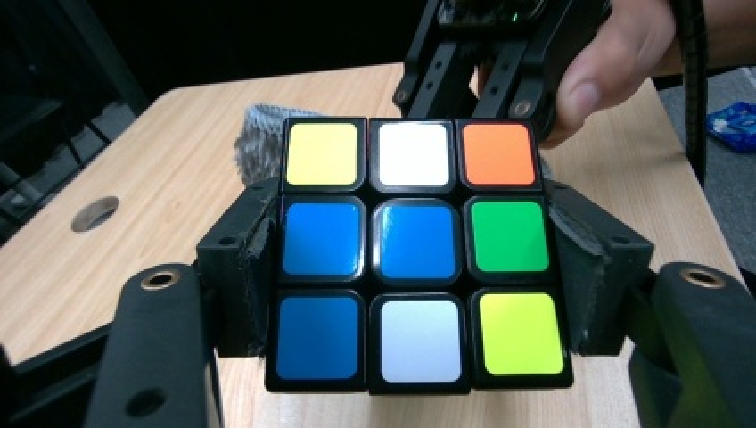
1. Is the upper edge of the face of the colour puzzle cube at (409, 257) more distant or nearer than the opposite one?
More distant.
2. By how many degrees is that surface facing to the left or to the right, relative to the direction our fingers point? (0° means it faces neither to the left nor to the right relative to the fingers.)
0 degrees.
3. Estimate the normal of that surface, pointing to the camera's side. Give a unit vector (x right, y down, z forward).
(0.00, -0.38, -0.92)
